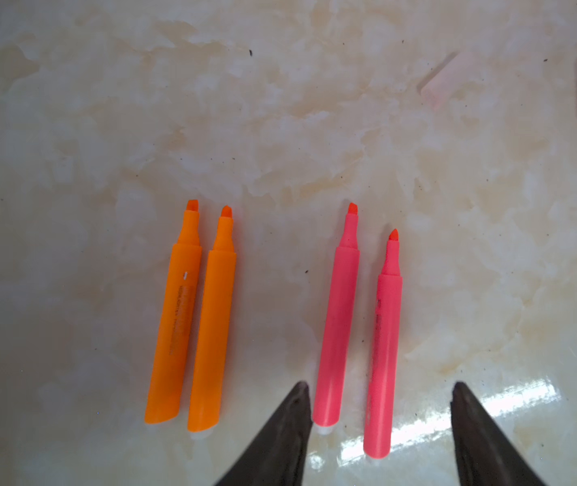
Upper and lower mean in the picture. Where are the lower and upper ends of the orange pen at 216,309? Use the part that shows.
202,431 and 228,206
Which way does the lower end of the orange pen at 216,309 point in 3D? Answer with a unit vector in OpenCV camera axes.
x=-0.09, y=0.99, z=-0.09
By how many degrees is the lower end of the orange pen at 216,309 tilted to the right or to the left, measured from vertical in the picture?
7° left
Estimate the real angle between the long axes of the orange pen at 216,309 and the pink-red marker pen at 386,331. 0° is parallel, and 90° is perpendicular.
2°
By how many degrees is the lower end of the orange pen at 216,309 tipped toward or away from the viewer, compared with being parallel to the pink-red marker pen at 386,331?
1° toward
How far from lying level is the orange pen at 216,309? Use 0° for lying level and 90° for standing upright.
1°
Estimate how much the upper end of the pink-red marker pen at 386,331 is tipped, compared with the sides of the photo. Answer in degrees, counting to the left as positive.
-4
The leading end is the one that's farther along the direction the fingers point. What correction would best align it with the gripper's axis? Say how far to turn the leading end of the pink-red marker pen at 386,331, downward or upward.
turn it 57° down
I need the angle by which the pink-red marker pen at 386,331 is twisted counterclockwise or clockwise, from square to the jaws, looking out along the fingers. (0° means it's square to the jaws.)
6° CW
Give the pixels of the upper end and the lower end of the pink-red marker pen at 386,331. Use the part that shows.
394,229 and 376,458
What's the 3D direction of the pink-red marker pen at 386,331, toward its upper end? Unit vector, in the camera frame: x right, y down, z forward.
x=0.12, y=-0.99, z=0.08
